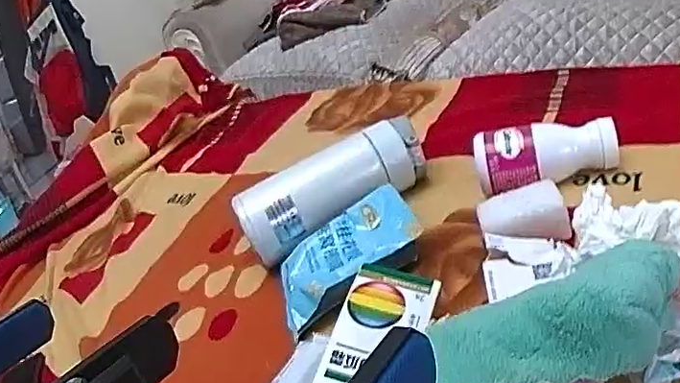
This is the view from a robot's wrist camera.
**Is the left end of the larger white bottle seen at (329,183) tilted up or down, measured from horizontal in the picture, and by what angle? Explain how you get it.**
Ends: left (244,235); right (416,133)
Result: down by 31°

